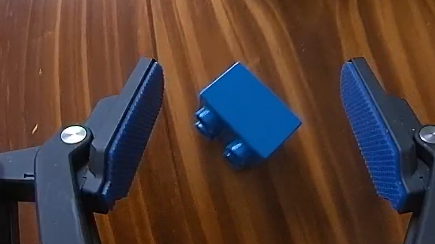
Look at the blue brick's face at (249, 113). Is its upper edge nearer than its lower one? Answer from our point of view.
no
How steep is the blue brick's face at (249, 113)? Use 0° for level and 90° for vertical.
0 degrees
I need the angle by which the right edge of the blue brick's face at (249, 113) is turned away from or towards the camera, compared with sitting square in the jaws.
away by 8 degrees
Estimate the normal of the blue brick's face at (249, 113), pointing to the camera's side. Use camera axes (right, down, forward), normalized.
(0.07, -0.24, -0.97)
